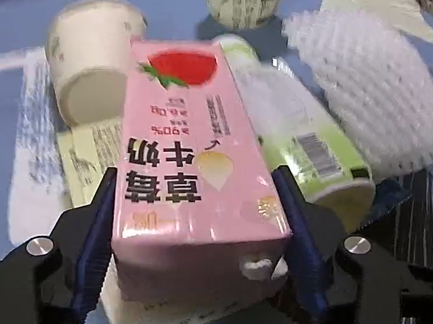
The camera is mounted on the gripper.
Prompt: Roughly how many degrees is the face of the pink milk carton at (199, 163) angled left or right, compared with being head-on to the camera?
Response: right by 6 deg

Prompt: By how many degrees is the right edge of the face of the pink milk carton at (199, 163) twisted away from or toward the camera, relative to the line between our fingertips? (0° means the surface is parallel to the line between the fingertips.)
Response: away from the camera by 3 deg

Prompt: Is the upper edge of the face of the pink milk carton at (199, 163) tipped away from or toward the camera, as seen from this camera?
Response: away from the camera

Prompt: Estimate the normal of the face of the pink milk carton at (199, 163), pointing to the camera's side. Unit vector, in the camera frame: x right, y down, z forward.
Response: (0.11, -0.70, -0.70)

